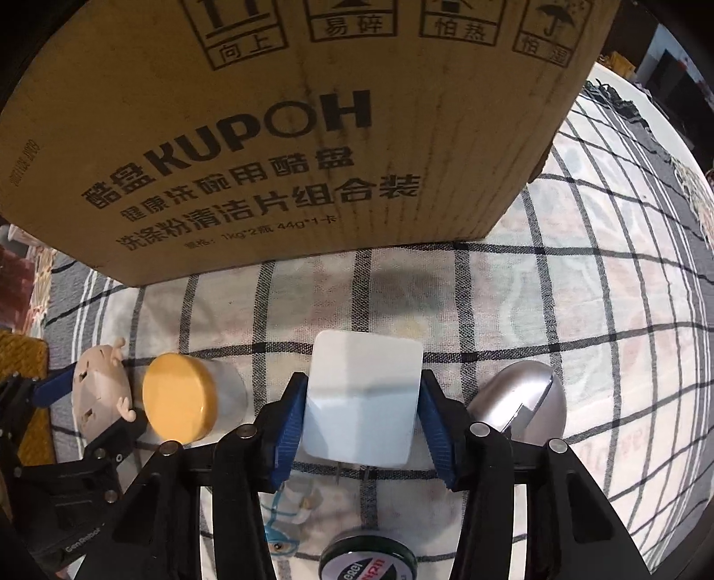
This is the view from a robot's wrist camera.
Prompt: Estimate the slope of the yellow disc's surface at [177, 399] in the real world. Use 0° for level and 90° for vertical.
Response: 2°

